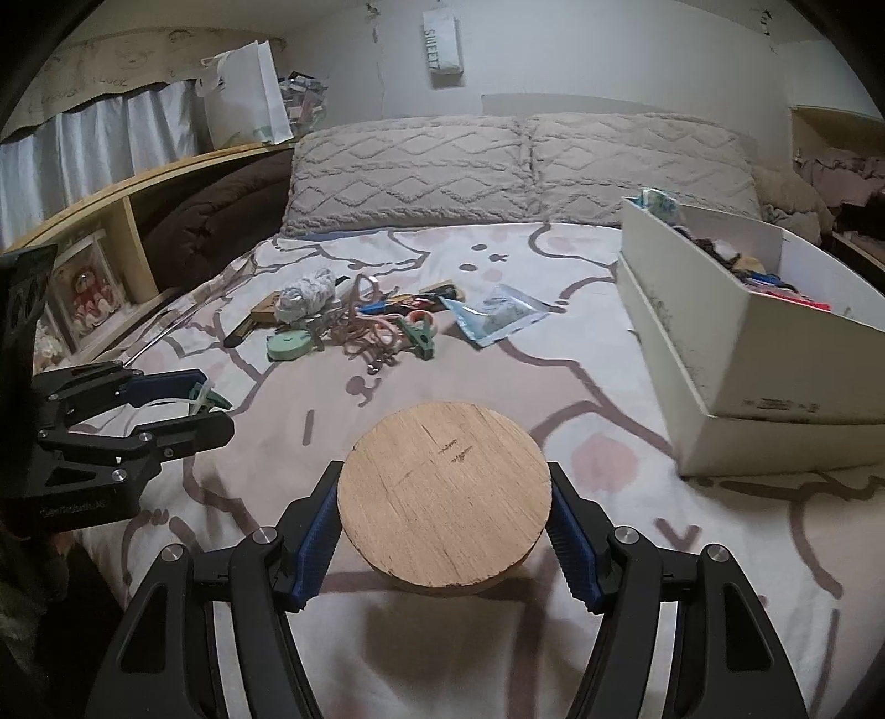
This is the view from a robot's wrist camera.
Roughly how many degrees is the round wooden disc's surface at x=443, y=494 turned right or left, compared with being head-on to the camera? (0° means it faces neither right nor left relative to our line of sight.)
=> 4° left.
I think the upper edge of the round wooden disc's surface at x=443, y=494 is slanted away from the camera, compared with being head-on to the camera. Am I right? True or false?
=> True.
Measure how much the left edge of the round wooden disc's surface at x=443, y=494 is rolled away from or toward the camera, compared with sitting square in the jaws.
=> 4° away.
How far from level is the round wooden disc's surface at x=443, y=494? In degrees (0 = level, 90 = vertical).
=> 8°.
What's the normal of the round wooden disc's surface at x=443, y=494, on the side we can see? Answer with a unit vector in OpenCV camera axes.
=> [-0.07, -0.75, -0.66]
